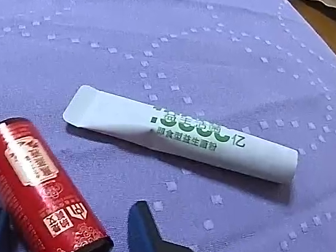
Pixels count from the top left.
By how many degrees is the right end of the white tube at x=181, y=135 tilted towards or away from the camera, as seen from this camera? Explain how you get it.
Ends: right x=295, y=171; left x=66, y=101
Axis, left to right (right, down, forward): (0.96, 0.28, -0.08)
Result: 2 degrees towards the camera
